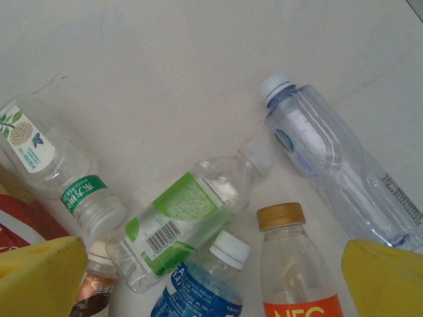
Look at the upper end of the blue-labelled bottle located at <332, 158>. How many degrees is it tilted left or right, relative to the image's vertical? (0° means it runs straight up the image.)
left by 40°
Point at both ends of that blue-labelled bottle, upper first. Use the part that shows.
<266, 80> and <412, 254>
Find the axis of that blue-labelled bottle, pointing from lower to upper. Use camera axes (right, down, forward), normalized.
(-0.53, -0.79, 0.30)
